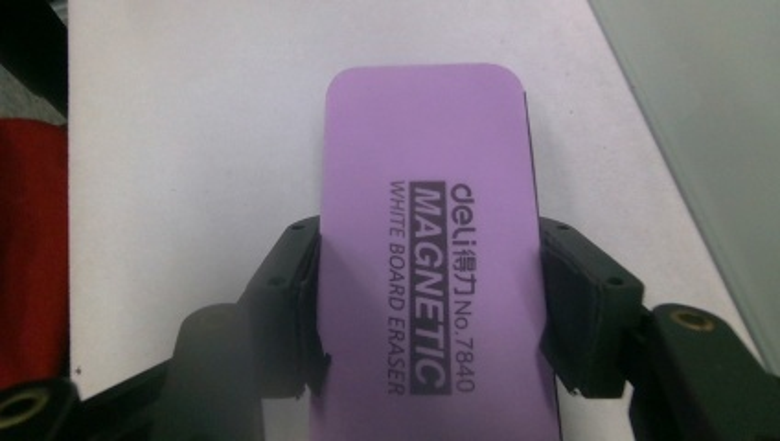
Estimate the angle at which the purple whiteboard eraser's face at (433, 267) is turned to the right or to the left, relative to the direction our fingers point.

5° left

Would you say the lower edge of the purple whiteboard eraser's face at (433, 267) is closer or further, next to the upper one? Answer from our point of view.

closer

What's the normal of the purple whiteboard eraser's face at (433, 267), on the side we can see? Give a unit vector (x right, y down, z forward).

(-0.07, -0.26, -0.96)

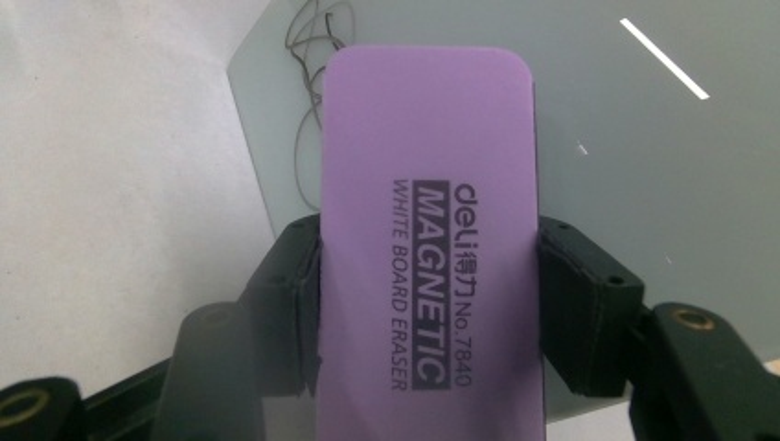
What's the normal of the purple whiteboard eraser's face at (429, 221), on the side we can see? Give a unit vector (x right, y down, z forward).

(0.05, -0.04, -1.00)

